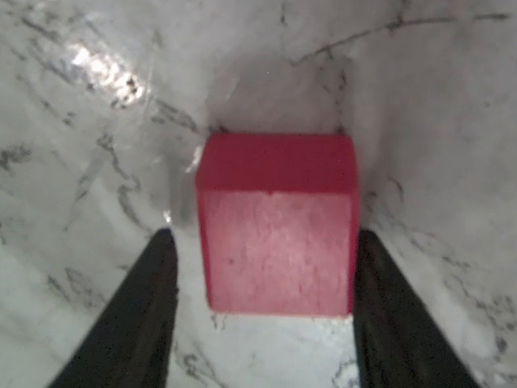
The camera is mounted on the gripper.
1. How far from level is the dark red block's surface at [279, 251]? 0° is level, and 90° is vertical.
4°
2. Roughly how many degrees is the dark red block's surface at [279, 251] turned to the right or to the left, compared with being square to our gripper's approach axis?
To the left by 5°
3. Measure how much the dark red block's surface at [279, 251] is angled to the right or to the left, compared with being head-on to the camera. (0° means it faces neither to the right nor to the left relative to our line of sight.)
To the left by 3°
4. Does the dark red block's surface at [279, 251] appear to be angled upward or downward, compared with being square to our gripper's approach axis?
Upward
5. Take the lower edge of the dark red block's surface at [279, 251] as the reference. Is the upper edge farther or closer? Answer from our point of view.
Closer
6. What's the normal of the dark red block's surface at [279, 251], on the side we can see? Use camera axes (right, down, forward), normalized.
[-0.08, 0.64, -0.77]
